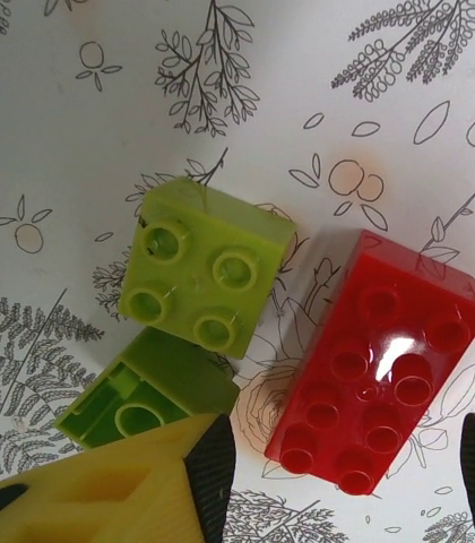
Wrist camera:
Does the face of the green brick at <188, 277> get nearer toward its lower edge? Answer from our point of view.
No
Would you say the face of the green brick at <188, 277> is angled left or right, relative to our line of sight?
Left
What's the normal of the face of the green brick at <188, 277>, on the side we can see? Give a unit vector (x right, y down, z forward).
[-0.26, 0.36, -0.89]
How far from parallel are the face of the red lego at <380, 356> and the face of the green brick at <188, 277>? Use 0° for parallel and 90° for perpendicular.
2 degrees
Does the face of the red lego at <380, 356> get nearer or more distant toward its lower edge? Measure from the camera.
More distant
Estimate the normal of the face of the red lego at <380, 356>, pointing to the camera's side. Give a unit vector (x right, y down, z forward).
[-0.29, 0.37, -0.88]
